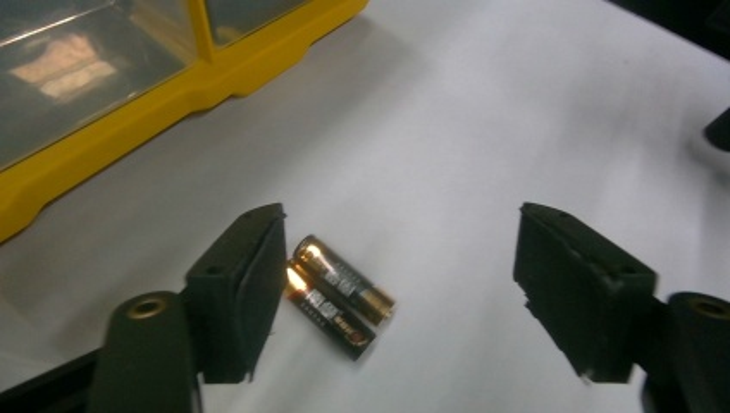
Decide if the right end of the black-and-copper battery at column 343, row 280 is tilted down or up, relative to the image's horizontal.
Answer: Down.
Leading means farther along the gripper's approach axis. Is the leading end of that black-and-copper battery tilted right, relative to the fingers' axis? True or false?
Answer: False.
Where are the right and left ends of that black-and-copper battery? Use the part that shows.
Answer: column 390, row 316 and column 298, row 245
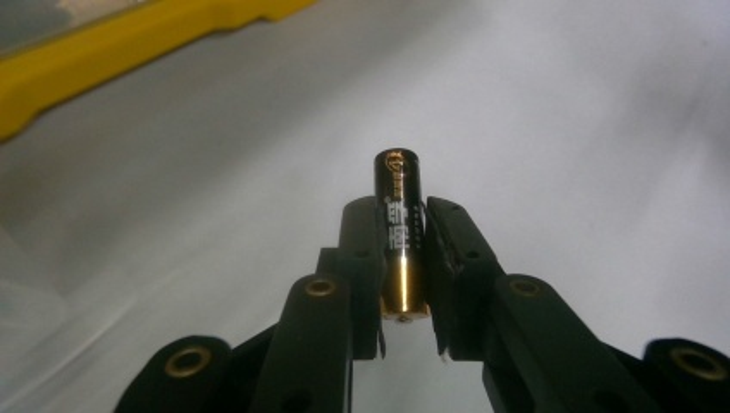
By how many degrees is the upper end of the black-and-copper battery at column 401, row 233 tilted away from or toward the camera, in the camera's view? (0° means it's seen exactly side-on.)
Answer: 10 degrees away from the camera.
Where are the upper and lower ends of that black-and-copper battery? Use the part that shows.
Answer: column 397, row 148 and column 406, row 321
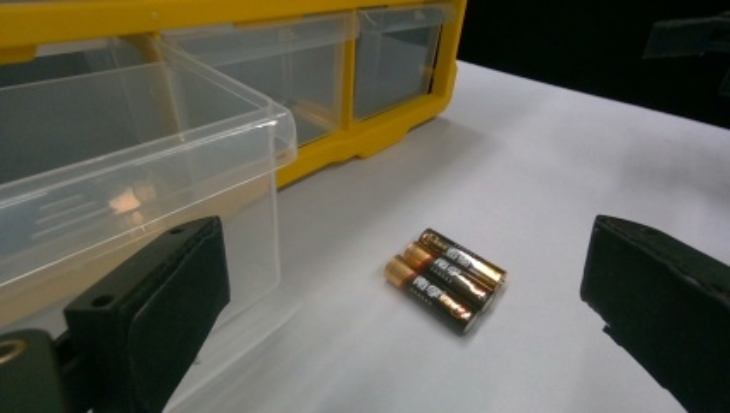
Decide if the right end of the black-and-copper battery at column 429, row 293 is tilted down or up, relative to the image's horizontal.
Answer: Down.
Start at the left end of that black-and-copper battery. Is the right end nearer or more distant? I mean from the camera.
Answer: Nearer.
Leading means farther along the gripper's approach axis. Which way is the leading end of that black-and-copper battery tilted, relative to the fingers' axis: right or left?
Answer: Left.
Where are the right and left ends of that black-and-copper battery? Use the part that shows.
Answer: column 473, row 324 and column 387, row 264
